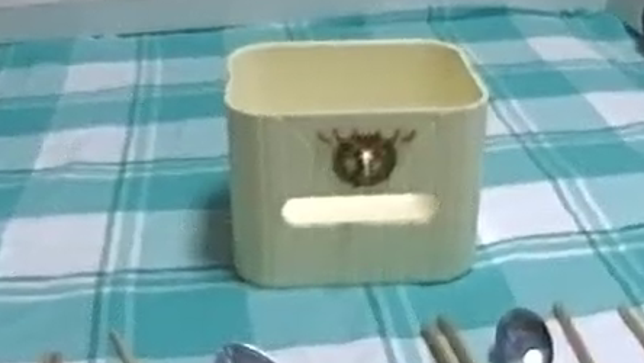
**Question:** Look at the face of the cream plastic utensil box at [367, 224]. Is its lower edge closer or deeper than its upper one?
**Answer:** deeper

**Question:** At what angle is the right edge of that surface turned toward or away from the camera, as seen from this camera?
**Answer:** 7° away

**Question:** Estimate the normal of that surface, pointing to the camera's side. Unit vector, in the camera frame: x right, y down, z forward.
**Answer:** x=0.06, y=0.46, z=-0.88

